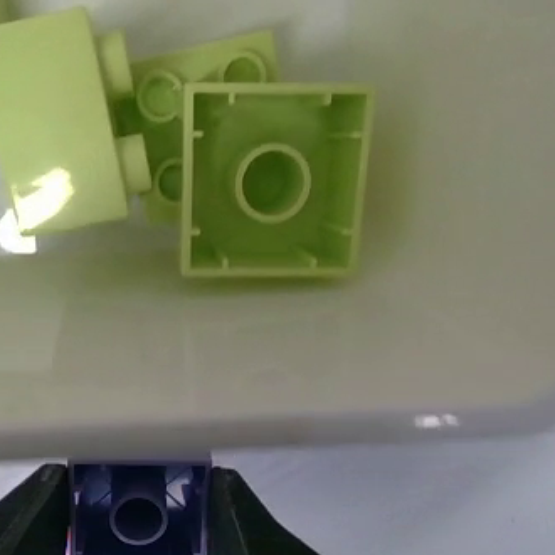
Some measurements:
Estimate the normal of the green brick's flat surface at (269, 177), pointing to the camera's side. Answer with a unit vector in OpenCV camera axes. x=0.27, y=0.25, z=-0.93
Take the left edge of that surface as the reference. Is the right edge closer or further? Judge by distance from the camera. further
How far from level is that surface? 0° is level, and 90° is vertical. 7 degrees
